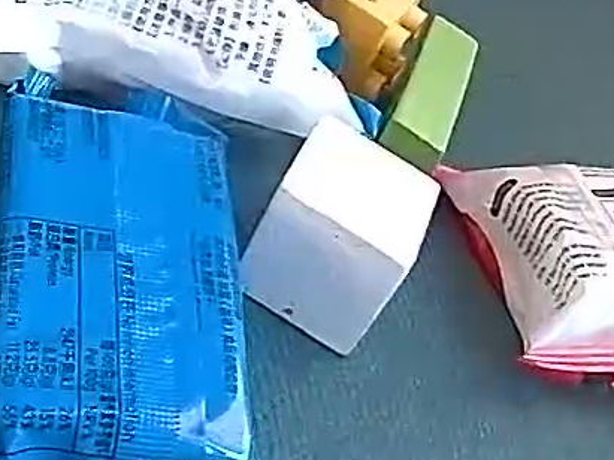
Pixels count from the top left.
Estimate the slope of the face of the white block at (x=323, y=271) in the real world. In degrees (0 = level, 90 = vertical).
87°
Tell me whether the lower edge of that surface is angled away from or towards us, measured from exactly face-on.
away
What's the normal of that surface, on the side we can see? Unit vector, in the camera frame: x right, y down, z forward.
(-0.31, 0.52, -0.79)
